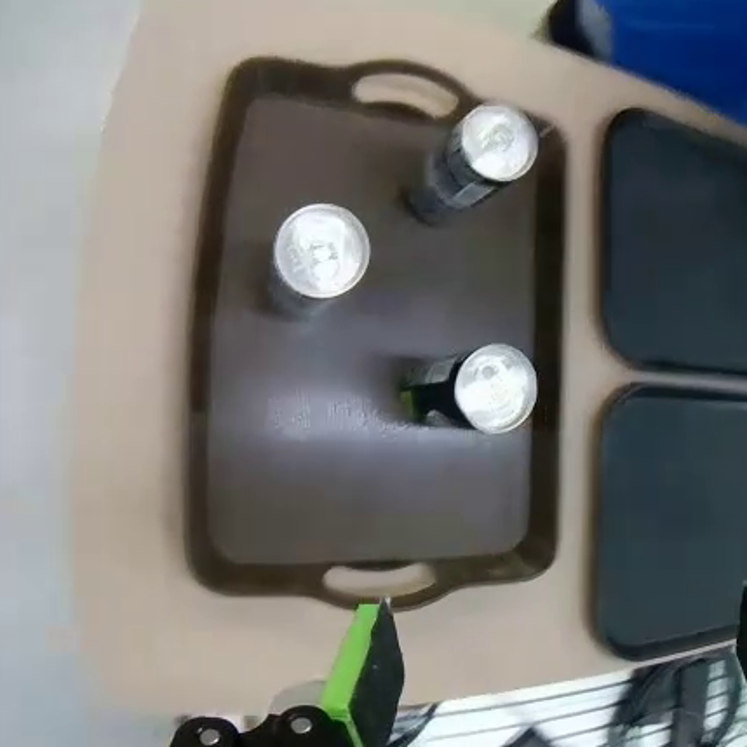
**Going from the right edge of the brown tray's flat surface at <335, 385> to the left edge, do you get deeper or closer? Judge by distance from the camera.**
closer

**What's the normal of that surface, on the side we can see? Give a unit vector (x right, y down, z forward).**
[0.23, -0.05, -0.97]

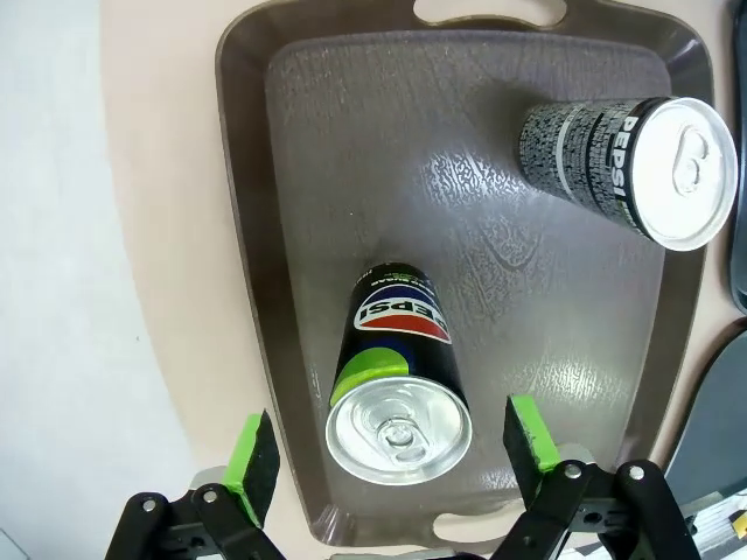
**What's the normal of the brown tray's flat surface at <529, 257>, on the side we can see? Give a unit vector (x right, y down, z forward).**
[0.01, 0.36, -0.93]

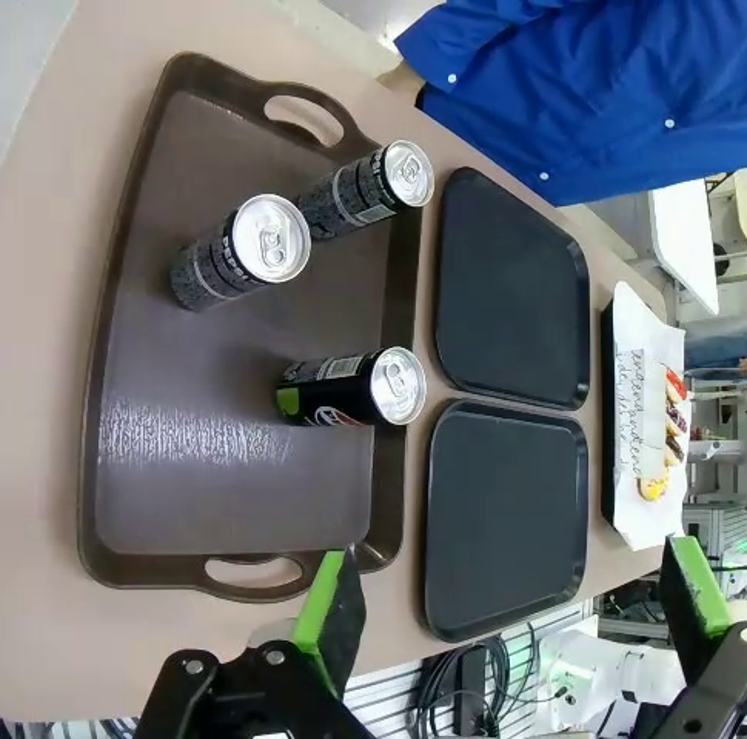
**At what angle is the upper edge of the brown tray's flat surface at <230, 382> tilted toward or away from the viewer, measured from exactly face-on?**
away from the viewer by 4°

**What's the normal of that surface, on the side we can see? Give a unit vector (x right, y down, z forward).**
[0.65, -0.08, -0.76]

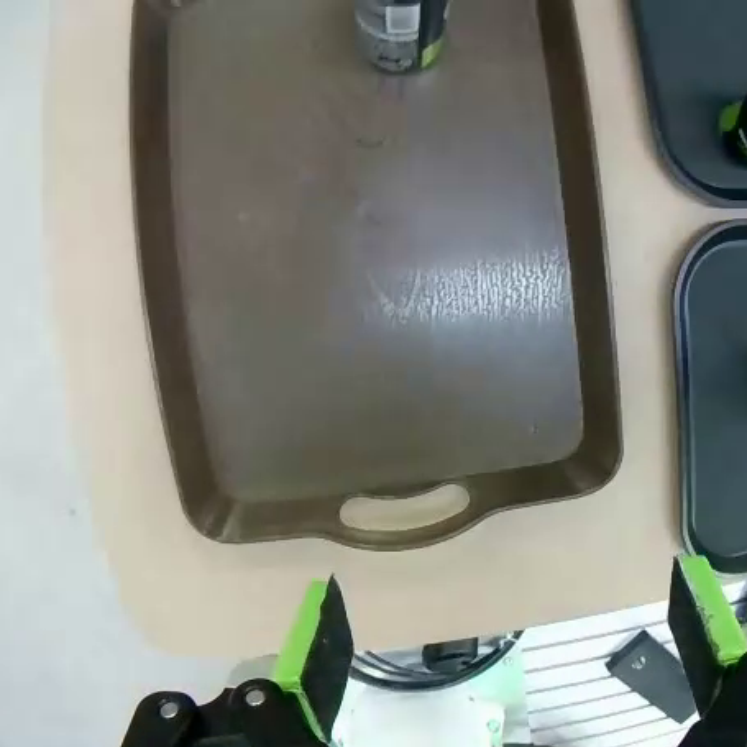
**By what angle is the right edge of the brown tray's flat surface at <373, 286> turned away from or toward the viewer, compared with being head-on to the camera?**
toward the viewer by 4°

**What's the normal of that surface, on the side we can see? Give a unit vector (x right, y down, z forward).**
[-0.07, 0.14, -0.99]

